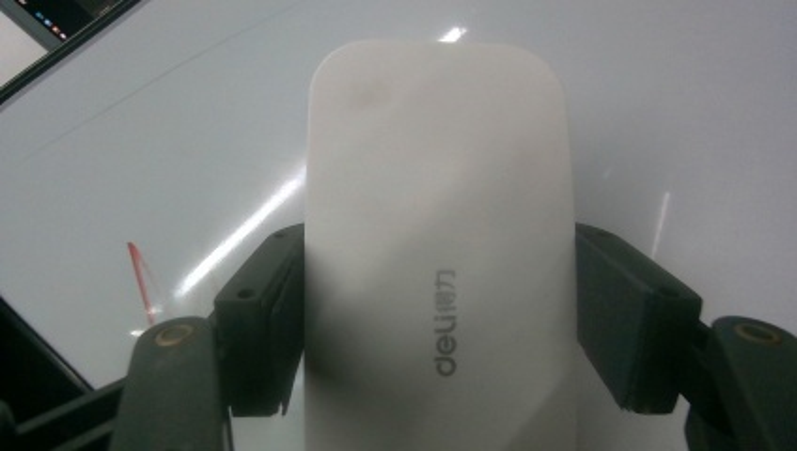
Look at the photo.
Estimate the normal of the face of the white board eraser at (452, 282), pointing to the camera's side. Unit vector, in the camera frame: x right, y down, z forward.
x=0.06, y=-0.12, z=-0.99
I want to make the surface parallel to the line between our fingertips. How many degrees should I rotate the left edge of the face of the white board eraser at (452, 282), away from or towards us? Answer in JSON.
{"turn": "away", "degrees": 3}
